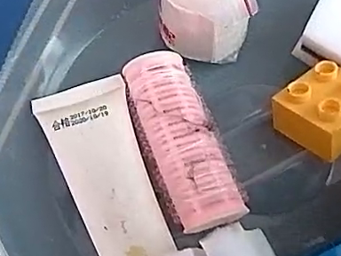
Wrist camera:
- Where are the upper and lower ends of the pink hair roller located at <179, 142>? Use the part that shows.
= <152, 52> and <210, 229>
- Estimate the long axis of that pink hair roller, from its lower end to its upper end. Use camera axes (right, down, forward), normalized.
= x=-0.26, y=-0.91, z=0.32
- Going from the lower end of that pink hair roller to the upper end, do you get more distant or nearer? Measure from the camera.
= More distant.
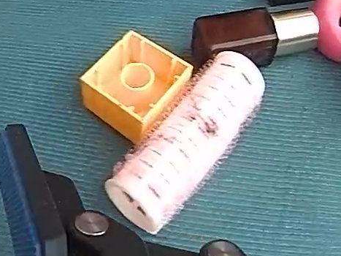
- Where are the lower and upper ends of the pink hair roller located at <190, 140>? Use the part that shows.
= <125, 216> and <249, 59>
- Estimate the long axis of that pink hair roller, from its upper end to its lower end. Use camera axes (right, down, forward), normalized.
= x=-0.58, y=0.67, z=-0.46
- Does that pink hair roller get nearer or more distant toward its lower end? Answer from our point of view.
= Nearer.
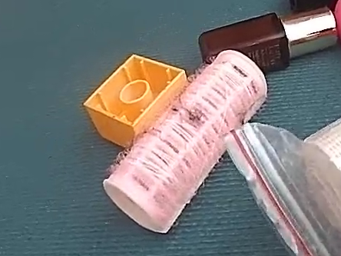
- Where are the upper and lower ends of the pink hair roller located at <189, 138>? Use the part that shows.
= <252, 61> and <131, 218>
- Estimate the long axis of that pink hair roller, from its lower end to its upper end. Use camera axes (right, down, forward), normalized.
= x=0.59, y=-0.69, z=0.41
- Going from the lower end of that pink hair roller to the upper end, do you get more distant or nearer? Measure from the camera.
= More distant.
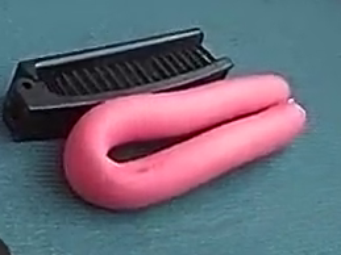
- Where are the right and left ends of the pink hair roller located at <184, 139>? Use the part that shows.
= <302, 101> and <64, 173>
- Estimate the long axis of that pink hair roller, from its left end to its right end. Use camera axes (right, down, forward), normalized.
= x=0.74, y=-0.19, z=0.64
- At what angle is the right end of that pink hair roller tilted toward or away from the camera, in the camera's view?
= Away by 42°.
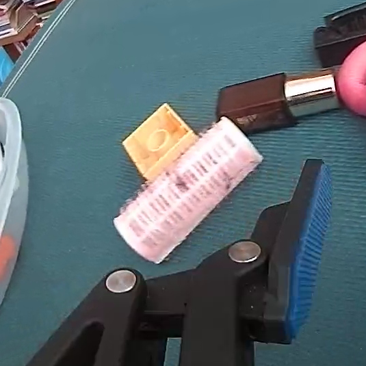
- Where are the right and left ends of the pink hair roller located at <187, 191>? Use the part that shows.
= <245, 135> and <130, 247>
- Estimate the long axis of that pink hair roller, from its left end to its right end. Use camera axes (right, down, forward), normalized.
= x=0.73, y=-0.69, z=-0.06
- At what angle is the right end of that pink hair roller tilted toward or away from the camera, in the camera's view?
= Toward by 4°.
